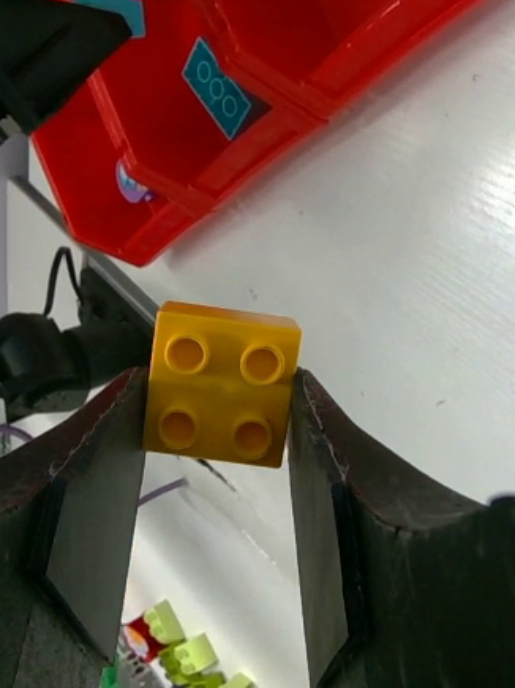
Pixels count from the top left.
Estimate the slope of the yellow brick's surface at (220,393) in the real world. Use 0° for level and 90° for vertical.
46°

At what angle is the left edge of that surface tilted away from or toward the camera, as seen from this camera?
6° away

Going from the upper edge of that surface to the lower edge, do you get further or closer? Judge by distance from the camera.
Further

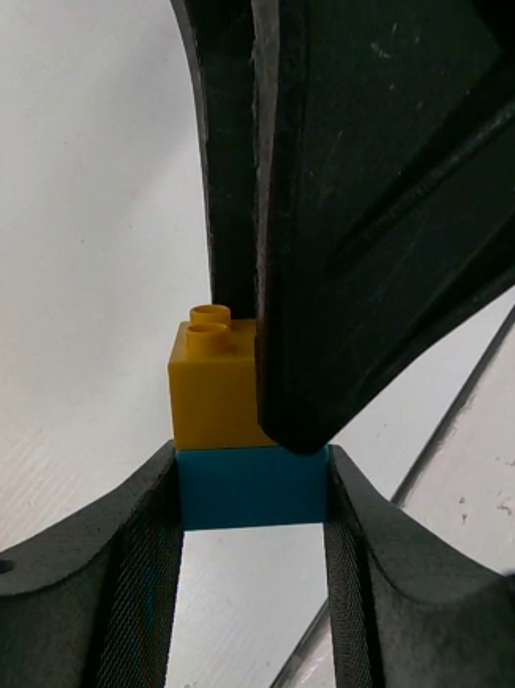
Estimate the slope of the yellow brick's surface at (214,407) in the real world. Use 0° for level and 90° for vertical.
27°

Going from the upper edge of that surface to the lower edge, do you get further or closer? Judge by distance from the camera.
Further

